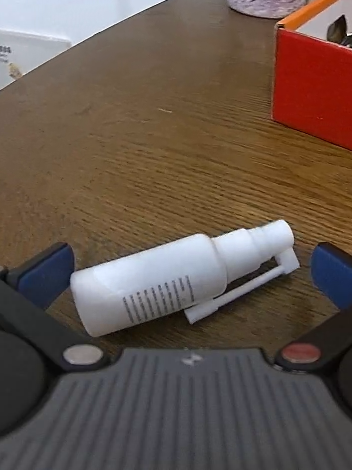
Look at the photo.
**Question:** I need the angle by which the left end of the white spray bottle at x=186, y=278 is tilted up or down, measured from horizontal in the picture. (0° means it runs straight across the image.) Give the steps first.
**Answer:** Ends: left x=75, y=308; right x=296, y=242
Result: down by 17 degrees

